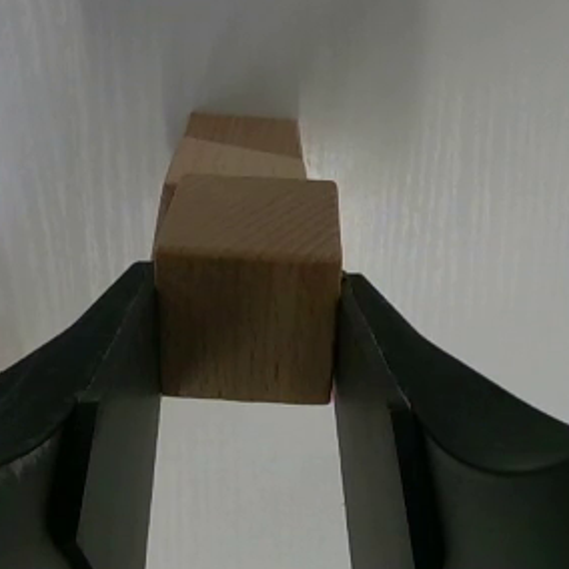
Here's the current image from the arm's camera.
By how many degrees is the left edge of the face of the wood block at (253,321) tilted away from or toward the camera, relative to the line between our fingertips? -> Away by 7 degrees.
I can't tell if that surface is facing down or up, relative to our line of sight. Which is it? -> Down.
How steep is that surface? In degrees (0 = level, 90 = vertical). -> 7 degrees.
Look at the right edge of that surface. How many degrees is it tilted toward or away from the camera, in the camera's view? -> Toward by 8 degrees.
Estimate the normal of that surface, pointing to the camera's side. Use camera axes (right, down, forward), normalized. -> (-0.08, 0.51, -0.86)
